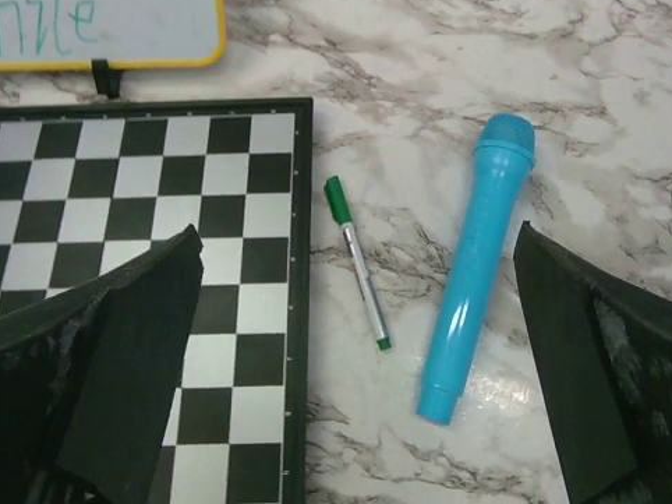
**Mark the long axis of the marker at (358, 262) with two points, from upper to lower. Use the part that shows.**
(330, 177) and (387, 349)

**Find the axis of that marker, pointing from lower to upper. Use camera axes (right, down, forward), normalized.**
[-0.30, -0.92, 0.25]

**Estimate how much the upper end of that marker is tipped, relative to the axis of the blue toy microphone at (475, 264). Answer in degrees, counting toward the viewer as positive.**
-4

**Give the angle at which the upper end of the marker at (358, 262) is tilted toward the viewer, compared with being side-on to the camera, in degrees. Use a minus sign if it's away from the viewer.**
-13

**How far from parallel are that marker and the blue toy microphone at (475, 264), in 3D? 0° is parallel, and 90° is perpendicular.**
36 deg.

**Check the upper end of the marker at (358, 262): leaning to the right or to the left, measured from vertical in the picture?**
To the left.

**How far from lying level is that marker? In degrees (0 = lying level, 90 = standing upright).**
2 deg.

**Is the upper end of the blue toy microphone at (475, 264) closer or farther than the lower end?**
Farther.

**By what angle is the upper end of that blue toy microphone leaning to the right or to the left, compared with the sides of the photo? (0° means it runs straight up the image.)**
14 deg to the right.

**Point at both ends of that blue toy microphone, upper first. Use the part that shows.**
(512, 114) and (435, 422)

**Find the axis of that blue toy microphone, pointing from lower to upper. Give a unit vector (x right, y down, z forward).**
[0.31, -0.94, 0.16]

